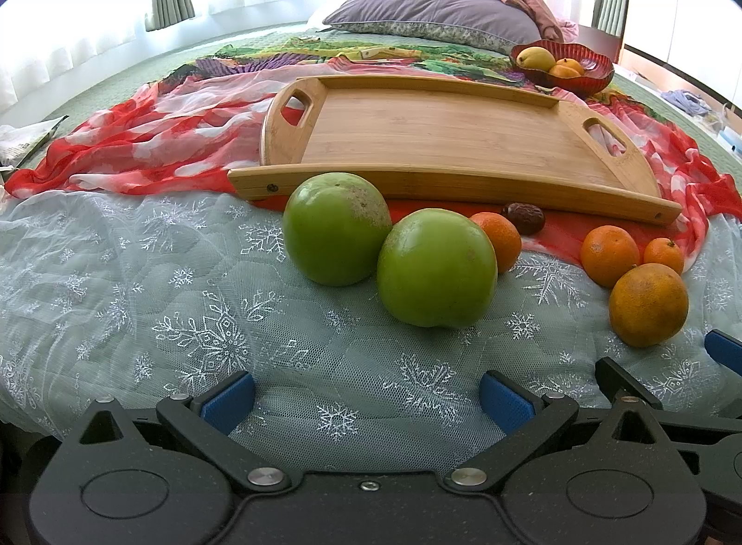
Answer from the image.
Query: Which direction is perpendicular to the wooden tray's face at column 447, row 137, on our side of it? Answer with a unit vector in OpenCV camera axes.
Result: x=0.00, y=-0.68, z=-0.74
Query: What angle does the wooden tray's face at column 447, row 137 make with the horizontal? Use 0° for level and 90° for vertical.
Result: 1 deg
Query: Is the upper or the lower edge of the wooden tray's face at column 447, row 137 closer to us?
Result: lower
